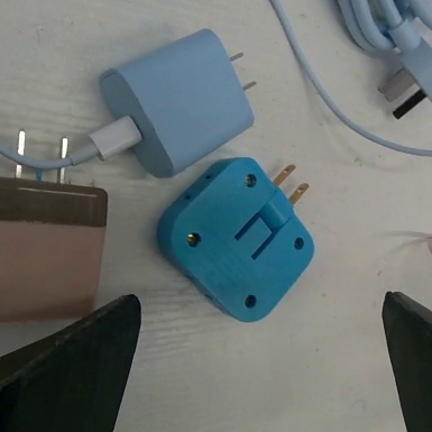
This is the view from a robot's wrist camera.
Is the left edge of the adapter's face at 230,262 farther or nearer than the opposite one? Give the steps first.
Normal (right, down, forward): [0.45, 0.07, -0.89]
Result: Nearer.
